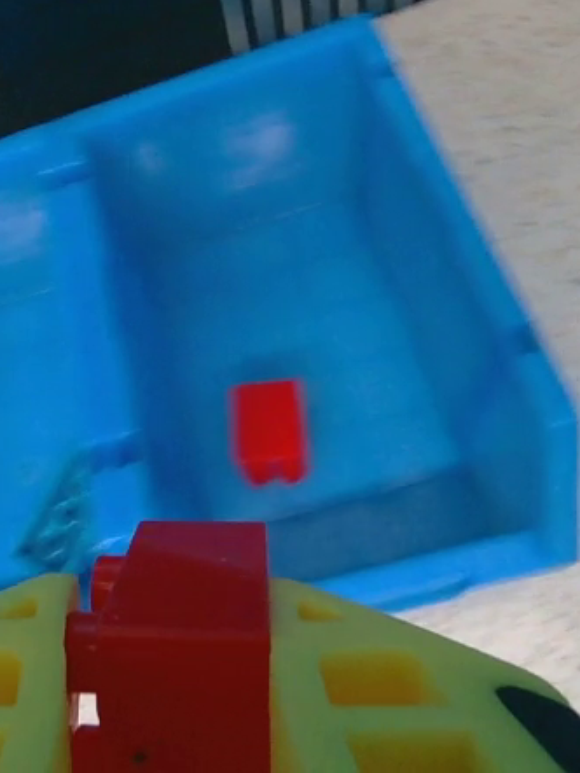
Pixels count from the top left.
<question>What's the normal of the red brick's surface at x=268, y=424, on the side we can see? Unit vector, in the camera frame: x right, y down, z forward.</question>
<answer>[-0.08, -0.38, -0.92]</answer>
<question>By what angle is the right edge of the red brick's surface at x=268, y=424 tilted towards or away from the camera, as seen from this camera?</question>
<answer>towards the camera by 6 degrees</answer>
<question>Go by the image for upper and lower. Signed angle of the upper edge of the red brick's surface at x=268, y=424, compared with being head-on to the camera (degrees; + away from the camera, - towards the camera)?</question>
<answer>19</answer>
